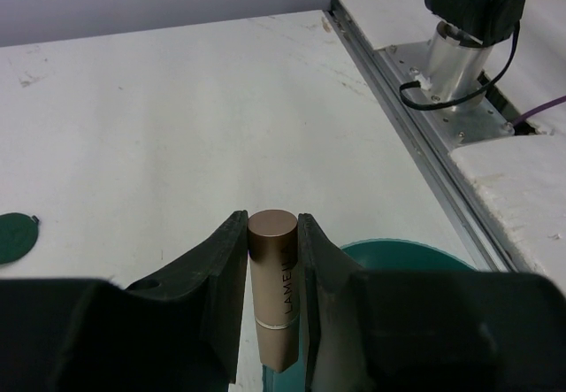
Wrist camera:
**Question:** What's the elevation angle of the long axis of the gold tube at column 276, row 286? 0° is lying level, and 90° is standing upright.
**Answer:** 62°

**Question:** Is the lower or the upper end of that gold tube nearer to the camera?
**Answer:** Upper

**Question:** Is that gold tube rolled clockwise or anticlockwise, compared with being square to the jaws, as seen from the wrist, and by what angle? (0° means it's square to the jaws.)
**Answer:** 0°

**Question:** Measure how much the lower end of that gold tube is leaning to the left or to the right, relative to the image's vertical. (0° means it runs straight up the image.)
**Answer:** Right by 2°

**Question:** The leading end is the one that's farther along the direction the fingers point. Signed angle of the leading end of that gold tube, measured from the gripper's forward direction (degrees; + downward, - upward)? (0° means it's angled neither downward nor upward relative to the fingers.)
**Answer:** -64

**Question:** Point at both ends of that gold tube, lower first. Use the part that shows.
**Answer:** column 278, row 372 and column 274, row 209

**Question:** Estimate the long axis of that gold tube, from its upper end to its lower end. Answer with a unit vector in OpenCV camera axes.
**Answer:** x=0.01, y=0.89, z=0.46

